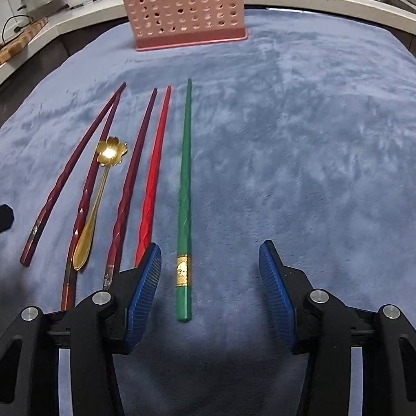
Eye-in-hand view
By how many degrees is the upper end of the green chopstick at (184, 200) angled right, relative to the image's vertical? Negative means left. 1
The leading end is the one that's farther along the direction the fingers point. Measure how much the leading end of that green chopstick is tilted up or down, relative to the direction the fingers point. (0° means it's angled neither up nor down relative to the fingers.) 37° up.
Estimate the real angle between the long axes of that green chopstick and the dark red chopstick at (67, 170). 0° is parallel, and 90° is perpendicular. 12°.
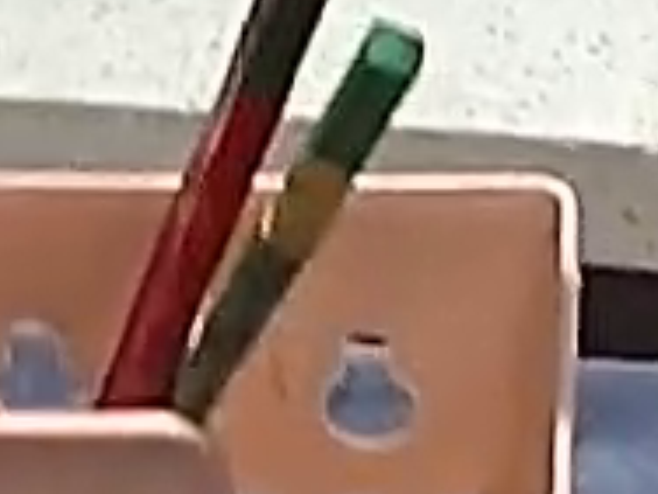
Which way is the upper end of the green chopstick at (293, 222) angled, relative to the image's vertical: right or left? Right.
